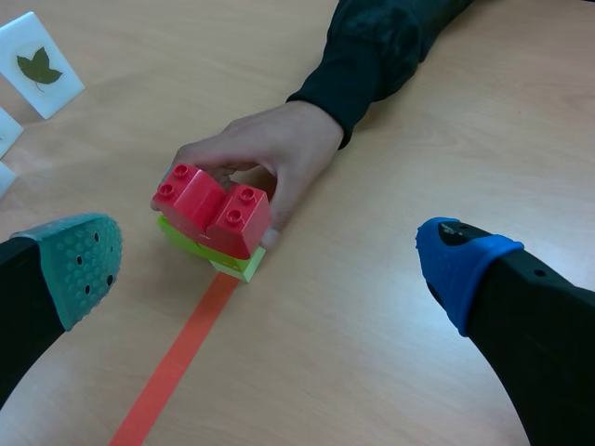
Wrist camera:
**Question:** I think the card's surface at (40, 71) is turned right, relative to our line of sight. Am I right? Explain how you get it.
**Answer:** Normal (right, down, forward): (0.87, 0.43, -0.24)
Result: yes

